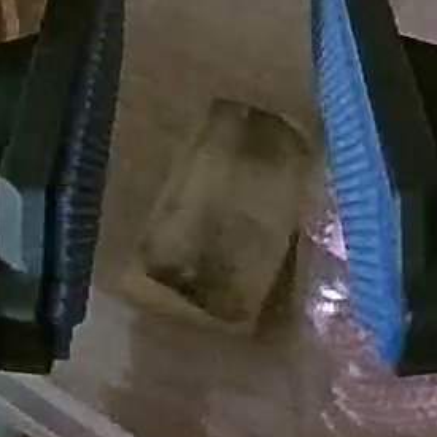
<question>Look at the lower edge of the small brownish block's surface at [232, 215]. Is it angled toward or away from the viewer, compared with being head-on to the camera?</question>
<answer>Toward.</answer>
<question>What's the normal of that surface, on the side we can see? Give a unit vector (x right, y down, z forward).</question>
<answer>(-0.03, -0.30, -0.95)</answer>
